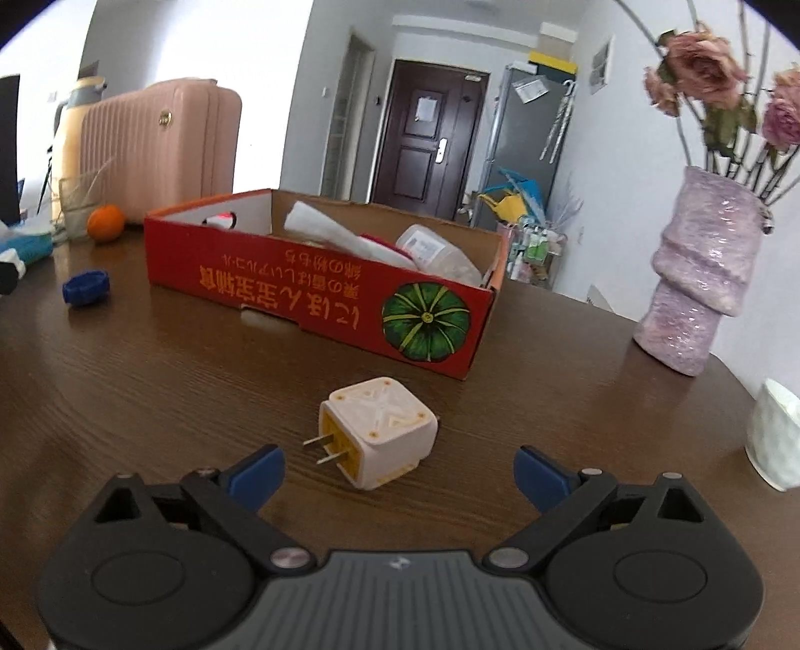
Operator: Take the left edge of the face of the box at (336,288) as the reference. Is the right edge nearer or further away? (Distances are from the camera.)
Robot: Nearer
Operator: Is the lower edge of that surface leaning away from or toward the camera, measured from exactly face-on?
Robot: Away
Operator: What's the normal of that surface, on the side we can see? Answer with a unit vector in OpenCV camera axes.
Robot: (-0.30, 0.44, -0.85)
